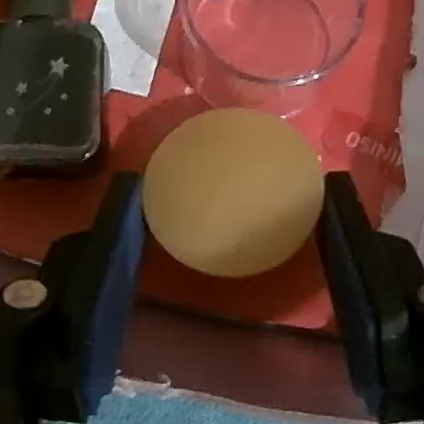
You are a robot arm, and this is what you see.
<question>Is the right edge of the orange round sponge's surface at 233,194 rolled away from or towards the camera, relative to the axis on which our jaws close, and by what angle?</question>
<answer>towards by 2 degrees</answer>
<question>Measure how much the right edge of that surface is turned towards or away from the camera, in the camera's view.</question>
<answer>towards by 1 degree</answer>
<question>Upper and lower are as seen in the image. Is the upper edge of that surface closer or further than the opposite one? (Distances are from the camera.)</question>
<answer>further</answer>
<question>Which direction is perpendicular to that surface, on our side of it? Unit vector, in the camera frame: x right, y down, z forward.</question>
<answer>x=-0.06, y=-0.17, z=-0.98</answer>
